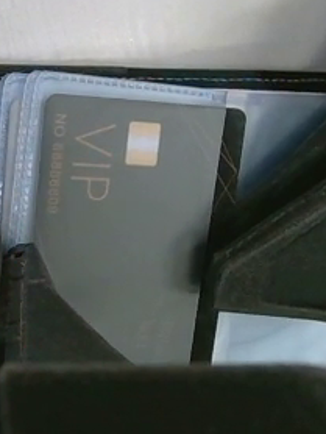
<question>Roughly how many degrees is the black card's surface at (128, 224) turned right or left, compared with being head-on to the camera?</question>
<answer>right by 27°</answer>
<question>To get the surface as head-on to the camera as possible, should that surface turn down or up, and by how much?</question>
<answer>turn it up by 20°</answer>
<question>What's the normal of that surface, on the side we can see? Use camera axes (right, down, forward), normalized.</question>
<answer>(0.48, 0.30, -0.82)</answer>
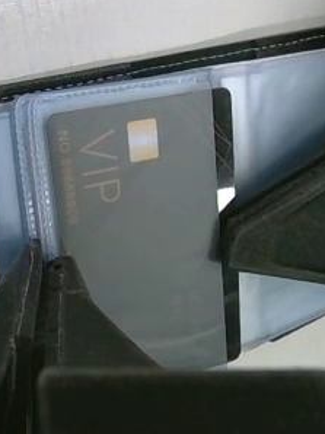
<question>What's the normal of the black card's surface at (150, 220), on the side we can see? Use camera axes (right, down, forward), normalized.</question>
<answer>(0.53, 0.26, -0.81)</answer>
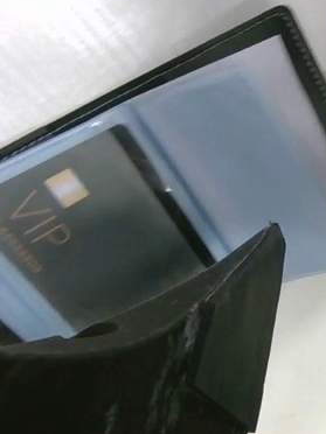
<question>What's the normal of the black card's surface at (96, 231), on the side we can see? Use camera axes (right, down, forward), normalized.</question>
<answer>(0.27, 0.16, -0.95)</answer>
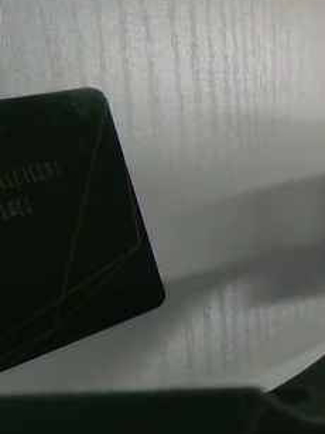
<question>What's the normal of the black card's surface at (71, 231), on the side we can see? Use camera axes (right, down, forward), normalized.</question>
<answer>(0.36, 0.18, -0.92)</answer>
